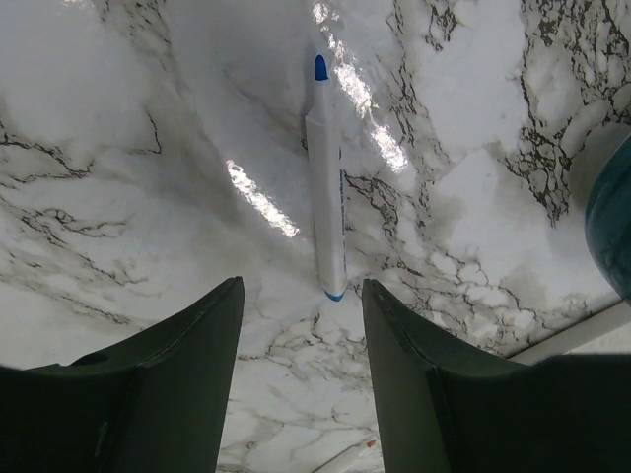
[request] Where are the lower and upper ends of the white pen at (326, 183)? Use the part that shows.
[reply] (333, 301) and (319, 55)
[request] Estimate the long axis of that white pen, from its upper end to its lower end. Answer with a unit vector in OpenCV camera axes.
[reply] (0.07, 0.77, 0.64)
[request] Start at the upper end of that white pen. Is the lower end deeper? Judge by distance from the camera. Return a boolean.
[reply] true
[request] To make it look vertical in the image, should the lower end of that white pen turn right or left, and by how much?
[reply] turn it left by 3 degrees
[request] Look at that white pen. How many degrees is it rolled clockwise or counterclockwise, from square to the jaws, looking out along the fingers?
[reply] counterclockwise by 3 degrees
